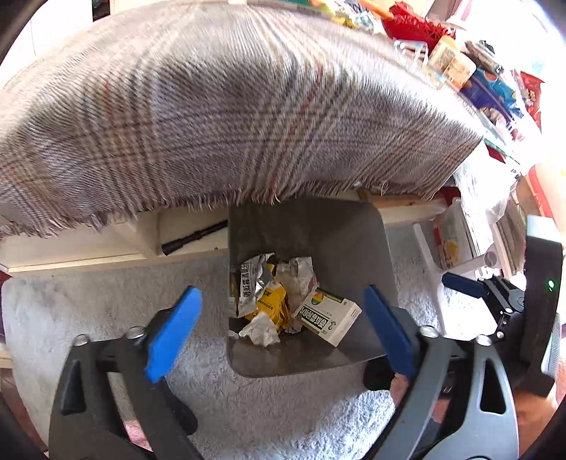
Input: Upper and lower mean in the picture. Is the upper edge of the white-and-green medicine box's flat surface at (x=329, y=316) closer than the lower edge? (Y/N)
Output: N
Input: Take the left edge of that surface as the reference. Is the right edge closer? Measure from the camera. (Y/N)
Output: Y
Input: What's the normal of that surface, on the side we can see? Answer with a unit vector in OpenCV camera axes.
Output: [-0.66, -0.65, -0.38]
